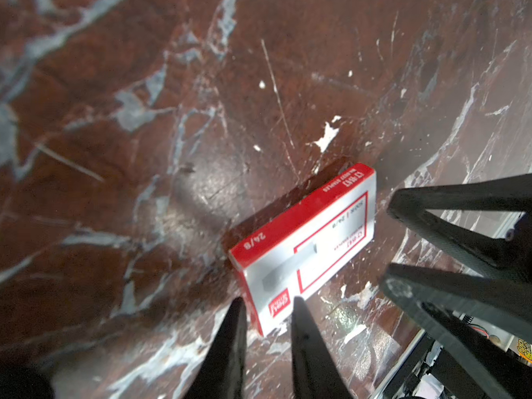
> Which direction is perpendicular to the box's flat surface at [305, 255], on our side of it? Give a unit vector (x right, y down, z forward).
[0.56, 0.40, -0.72]
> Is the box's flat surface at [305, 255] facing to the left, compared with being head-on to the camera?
No
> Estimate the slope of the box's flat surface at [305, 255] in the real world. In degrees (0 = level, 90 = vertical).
2 degrees
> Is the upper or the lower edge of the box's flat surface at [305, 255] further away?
The lower edge
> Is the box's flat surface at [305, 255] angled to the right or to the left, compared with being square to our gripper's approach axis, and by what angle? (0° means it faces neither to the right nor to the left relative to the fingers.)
34 degrees to the right
